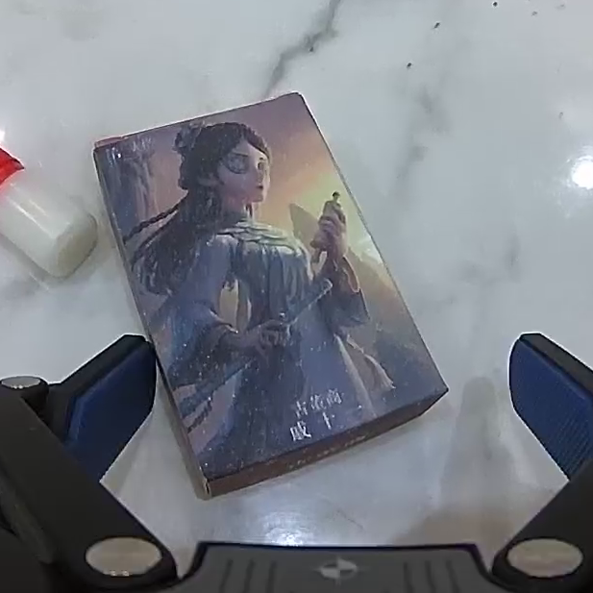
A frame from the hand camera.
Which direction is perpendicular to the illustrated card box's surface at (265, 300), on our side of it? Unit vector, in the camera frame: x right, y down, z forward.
[0.10, -0.39, -0.92]
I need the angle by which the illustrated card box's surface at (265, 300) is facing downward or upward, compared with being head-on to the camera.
23 degrees up
